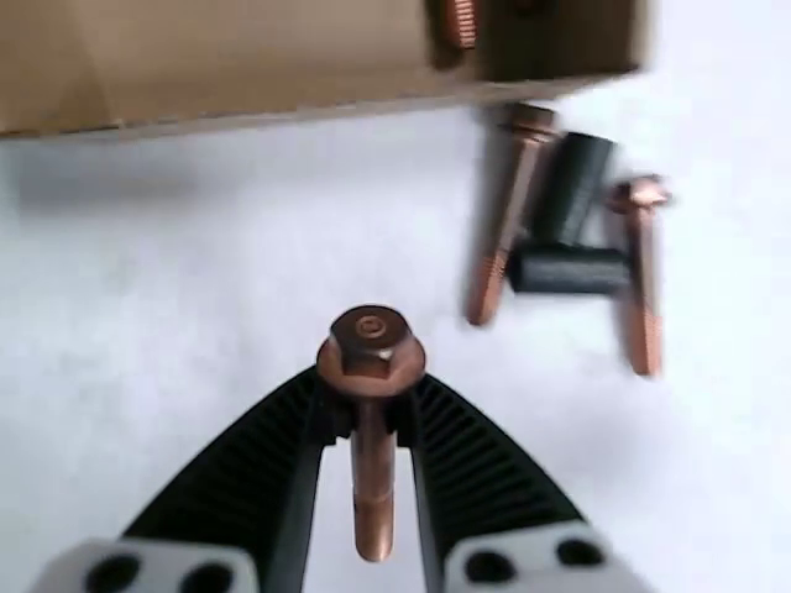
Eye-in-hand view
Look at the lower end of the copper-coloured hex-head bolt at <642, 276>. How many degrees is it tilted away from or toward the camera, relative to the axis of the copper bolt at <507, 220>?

11 degrees away from the camera.

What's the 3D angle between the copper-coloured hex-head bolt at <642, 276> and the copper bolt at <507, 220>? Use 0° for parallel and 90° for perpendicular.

25 degrees.

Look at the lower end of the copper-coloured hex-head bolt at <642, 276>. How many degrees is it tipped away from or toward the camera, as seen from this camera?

24 degrees away from the camera.

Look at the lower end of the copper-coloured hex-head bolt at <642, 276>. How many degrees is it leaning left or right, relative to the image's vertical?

3 degrees right.

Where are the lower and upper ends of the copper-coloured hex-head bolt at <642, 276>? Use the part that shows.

<647, 376> and <637, 177>

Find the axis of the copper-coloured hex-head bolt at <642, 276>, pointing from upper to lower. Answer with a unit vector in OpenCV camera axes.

x=0.21, y=0.90, z=0.37

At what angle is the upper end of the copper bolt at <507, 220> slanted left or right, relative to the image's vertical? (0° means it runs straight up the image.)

17 degrees right.

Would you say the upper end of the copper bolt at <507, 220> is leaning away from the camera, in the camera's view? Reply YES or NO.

NO

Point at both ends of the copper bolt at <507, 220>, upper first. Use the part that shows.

<543, 108> and <475, 325>

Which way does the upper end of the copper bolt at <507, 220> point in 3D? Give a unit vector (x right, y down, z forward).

x=0.22, y=-0.91, z=-0.36

